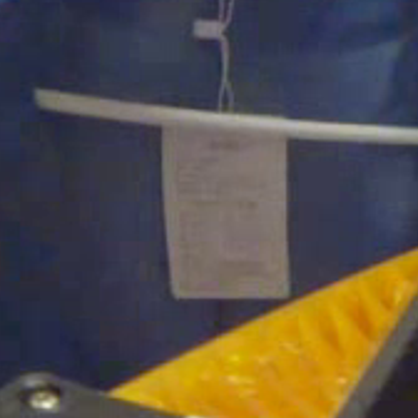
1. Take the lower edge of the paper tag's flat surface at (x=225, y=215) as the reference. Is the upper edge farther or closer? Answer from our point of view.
closer
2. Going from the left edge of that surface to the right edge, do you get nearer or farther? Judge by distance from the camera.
farther
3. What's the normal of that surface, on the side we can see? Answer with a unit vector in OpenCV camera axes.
[0.23, 0.34, -0.91]
